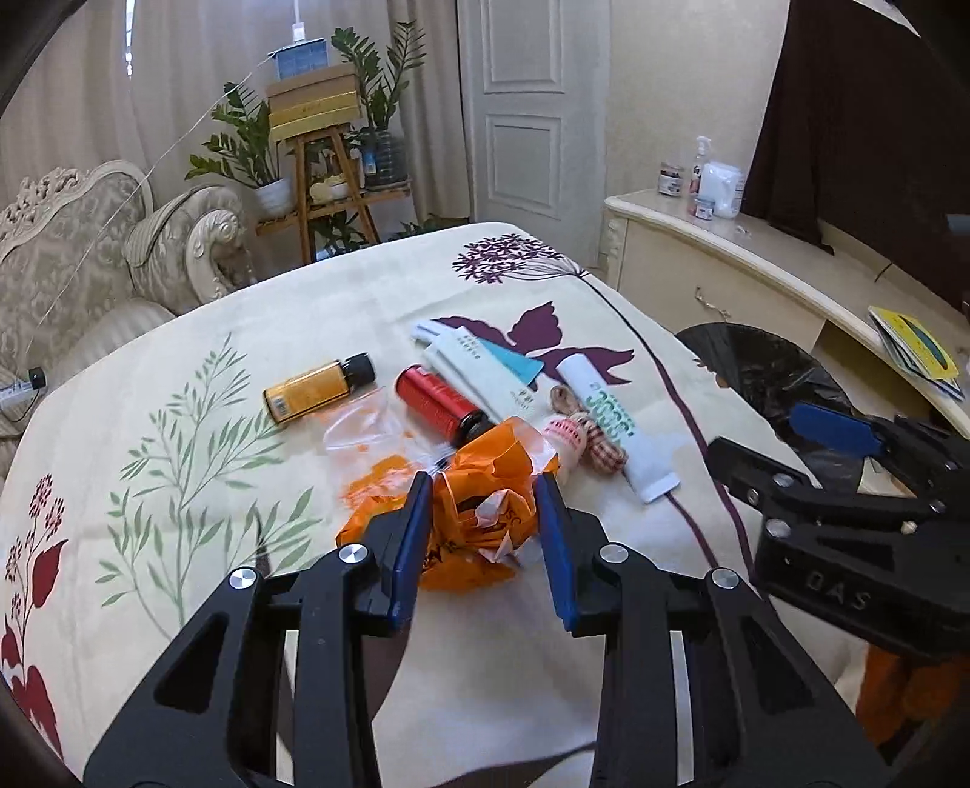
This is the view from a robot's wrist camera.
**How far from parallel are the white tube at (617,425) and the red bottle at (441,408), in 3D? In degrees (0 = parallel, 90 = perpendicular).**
21 degrees

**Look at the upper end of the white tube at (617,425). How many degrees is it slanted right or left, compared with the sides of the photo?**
left by 35 degrees

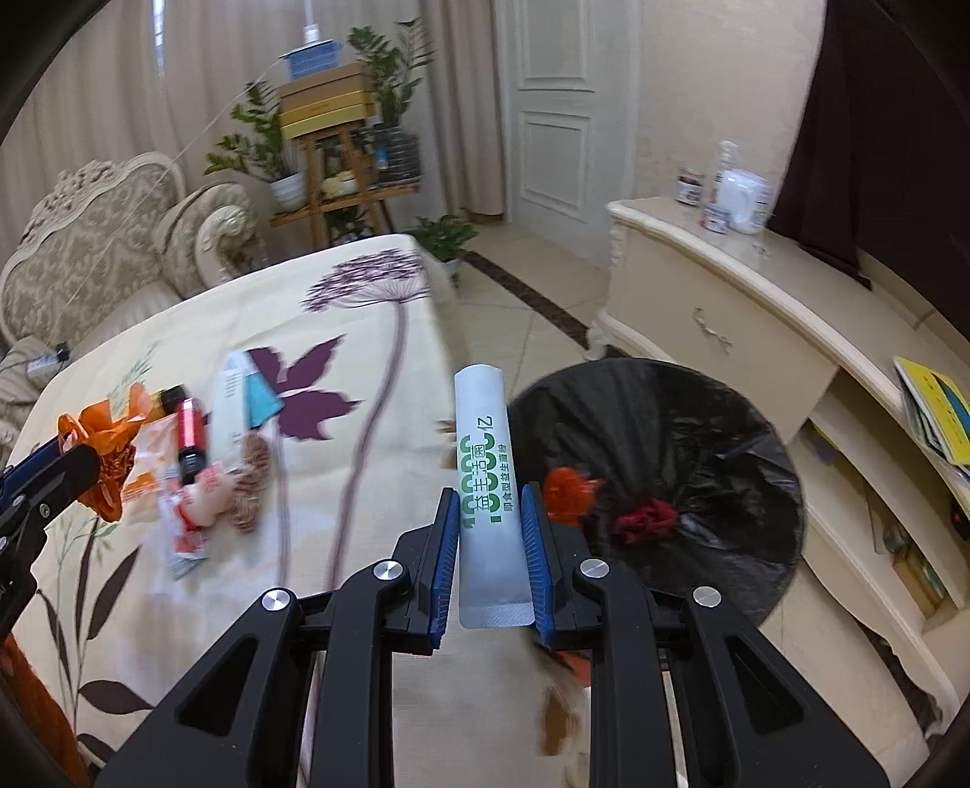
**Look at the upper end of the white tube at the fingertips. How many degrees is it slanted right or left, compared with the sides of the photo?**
left by 4 degrees

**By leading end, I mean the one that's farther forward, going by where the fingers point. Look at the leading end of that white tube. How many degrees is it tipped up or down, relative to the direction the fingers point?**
up by 39 degrees

